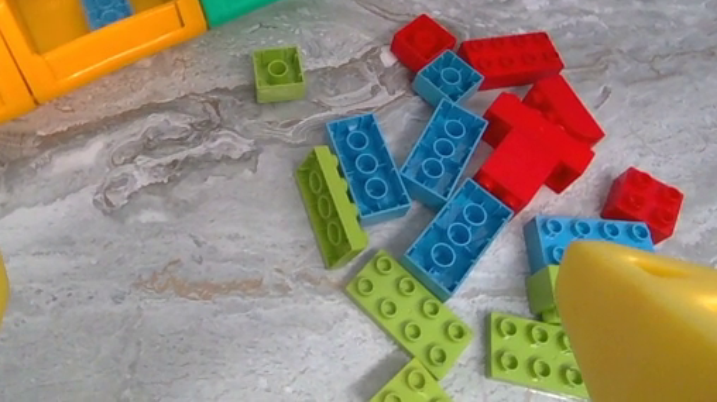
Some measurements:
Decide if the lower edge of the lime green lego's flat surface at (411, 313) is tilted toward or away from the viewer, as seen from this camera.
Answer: toward the viewer
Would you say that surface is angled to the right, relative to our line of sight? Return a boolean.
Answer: true
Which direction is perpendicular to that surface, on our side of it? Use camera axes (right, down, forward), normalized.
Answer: [0.14, -0.37, -0.92]
